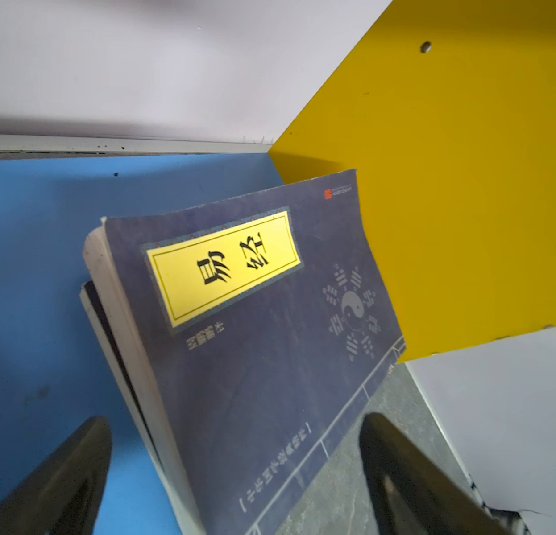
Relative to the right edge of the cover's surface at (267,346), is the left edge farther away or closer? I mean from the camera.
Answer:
closer
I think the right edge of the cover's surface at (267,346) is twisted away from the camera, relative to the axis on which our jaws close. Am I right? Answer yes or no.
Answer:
yes
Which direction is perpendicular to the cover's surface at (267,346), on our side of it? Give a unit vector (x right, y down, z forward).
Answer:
x=0.67, y=-0.22, z=-0.70
